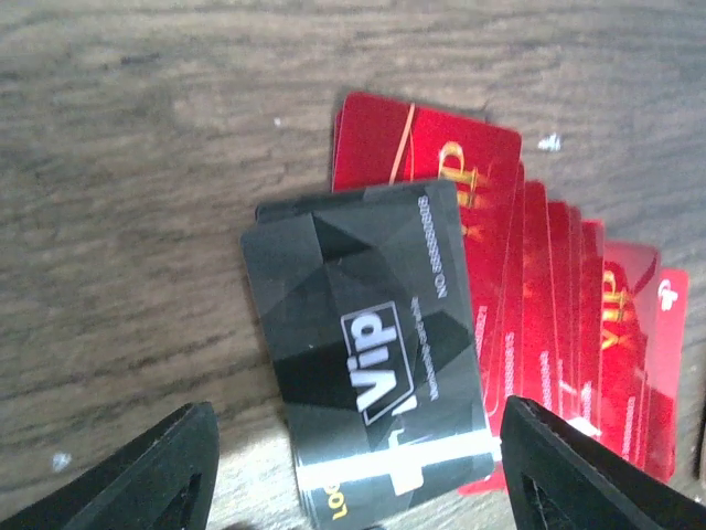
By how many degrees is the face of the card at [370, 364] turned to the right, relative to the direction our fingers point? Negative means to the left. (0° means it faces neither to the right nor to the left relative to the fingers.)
16

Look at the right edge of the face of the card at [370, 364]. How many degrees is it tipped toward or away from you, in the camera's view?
17 degrees away from me

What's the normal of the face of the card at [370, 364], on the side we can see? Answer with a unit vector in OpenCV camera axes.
[0.24, 0.06, -0.97]

